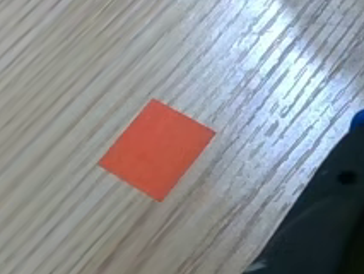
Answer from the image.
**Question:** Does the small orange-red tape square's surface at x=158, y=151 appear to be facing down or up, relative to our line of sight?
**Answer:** up

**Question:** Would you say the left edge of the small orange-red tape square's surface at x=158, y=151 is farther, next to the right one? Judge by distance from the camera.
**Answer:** yes

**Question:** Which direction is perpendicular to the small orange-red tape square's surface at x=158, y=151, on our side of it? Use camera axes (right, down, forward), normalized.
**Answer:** [-0.35, -0.40, -0.85]

